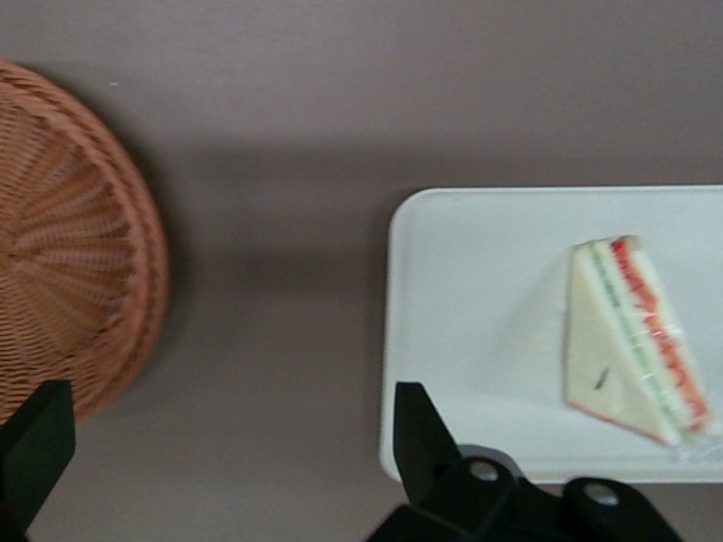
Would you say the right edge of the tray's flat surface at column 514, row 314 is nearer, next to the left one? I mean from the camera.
No
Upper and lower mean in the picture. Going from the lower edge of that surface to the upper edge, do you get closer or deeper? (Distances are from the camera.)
Closer
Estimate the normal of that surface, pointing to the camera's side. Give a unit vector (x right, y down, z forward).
x=0.13, y=0.35, z=-0.93
